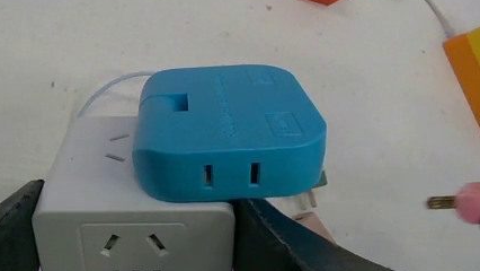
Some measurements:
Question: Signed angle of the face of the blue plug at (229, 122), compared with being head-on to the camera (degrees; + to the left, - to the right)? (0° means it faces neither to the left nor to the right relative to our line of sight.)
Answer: -1

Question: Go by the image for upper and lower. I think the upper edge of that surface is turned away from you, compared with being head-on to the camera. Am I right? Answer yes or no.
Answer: yes

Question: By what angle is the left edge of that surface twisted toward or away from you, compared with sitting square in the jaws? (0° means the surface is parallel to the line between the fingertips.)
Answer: 5° away

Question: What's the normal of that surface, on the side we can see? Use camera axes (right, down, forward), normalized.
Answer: x=0.02, y=-0.85, z=-0.53

